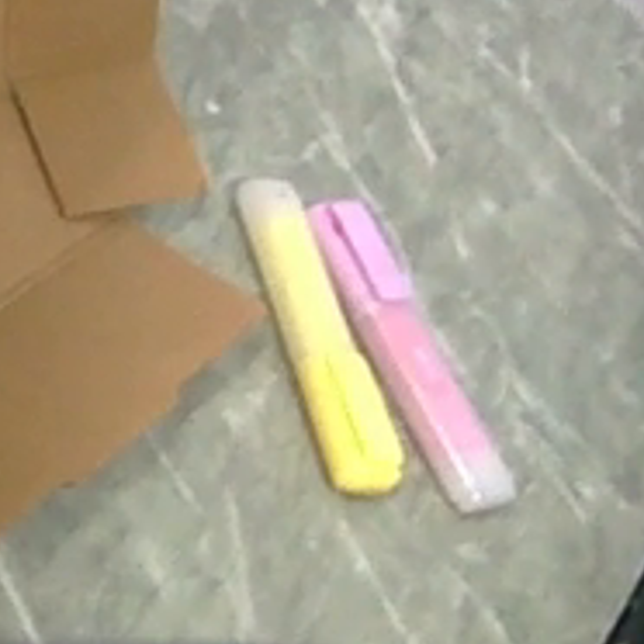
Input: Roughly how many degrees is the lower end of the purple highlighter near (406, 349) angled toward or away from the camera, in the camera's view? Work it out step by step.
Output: Ends: lower (485, 508); upper (331, 199)
Axis, upper to lower (right, down, forward): x=0.38, y=0.89, z=-0.24
Result: 12 degrees toward the camera
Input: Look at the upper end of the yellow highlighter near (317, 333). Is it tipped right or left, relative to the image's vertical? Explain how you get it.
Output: Ends: upper (257, 178); lower (379, 495)
Result: left
